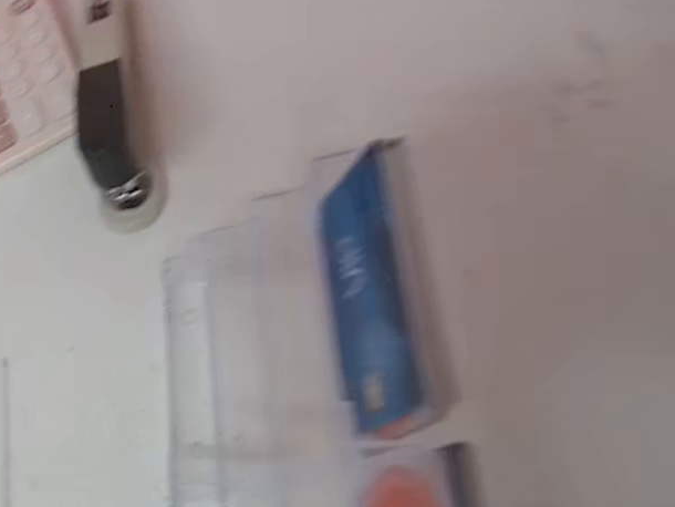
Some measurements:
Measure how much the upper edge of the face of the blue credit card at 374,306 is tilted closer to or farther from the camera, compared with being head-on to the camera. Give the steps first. Normal (right, down, forward): (-0.89, -0.06, -0.45)
Result: 5° farther from the camera
